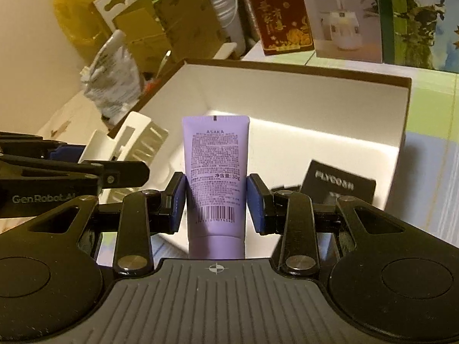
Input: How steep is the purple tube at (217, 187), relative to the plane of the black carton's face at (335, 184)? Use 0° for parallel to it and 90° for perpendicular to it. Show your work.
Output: Ends: upper (219, 115); lower (214, 259)
Axis, lower to upper (right, down, forward): x=0.02, y=-0.96, z=0.27
Other normal: x=-0.06, y=-0.46, z=-0.89
Result: 12 degrees
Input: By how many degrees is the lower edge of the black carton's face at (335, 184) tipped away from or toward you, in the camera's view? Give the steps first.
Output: Normal (right, down, forward): x=-0.06, y=-0.46, z=-0.89
Result: 26 degrees toward me
